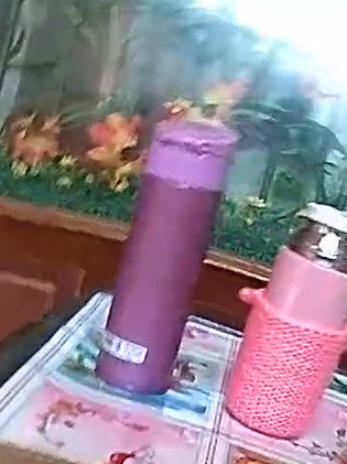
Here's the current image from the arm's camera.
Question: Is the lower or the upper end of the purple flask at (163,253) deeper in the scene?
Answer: Lower

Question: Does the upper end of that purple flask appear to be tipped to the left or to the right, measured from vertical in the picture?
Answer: Right

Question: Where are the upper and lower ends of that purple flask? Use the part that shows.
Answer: (197,117) and (129,390)

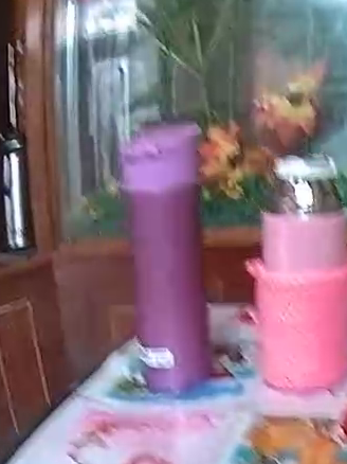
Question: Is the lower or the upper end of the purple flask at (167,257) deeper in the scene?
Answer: Lower

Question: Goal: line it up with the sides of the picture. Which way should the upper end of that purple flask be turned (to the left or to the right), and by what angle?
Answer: Turn it 5° right

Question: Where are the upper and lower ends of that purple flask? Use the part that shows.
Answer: (159,122) and (182,392)

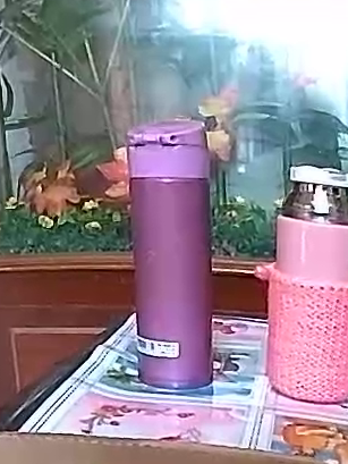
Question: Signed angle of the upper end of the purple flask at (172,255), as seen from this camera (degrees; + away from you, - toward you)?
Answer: -7

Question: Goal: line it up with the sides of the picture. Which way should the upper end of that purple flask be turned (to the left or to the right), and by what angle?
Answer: Turn it 3° right

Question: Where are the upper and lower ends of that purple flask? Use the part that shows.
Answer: (161,119) and (178,392)

